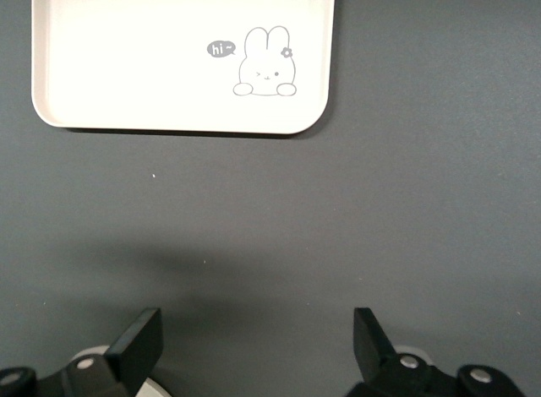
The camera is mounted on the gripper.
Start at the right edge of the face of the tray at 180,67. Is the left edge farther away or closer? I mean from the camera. Farther away.
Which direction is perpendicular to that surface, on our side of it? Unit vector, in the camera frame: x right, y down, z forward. [-0.20, 0.03, -0.98]
